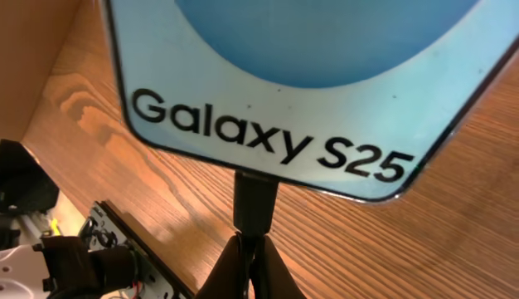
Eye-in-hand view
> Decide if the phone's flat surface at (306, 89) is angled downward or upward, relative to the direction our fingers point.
downward
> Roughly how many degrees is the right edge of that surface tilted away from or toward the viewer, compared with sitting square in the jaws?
9 degrees toward the viewer
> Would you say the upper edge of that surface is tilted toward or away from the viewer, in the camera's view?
toward the viewer
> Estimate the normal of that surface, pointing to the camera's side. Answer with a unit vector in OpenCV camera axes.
(-0.13, 0.56, -0.82)
